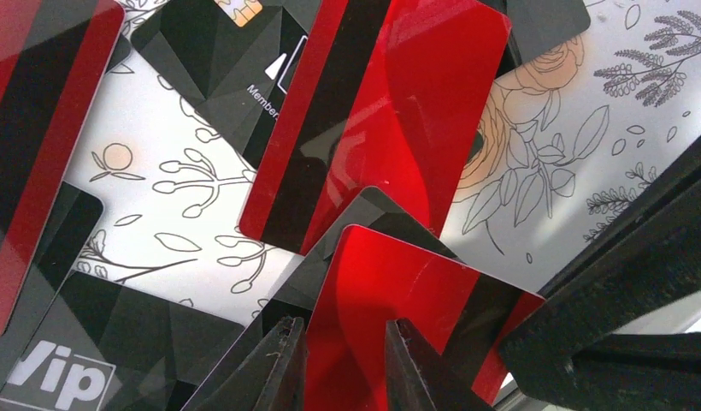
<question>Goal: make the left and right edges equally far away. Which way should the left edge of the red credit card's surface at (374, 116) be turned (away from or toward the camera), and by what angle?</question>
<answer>turn it away from the camera by 16°</answer>
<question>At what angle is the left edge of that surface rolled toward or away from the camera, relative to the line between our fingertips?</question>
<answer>toward the camera by 12°</answer>
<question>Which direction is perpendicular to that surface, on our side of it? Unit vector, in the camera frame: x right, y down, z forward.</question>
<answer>[0.21, 0.03, -0.98]</answer>
